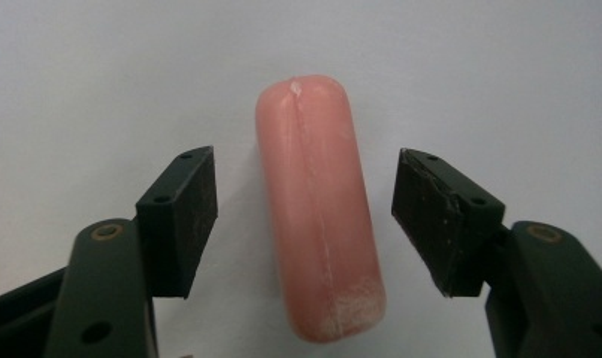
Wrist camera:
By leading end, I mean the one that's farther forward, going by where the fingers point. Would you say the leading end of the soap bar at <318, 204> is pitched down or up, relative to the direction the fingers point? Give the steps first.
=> Ends: upper <295, 78>; lower <343, 339>
Axis, lower to upper (right, down, forward): x=-0.18, y=-0.98, z=0.11
Fingers: x=-0.05, y=-0.30, z=0.95
Result: up
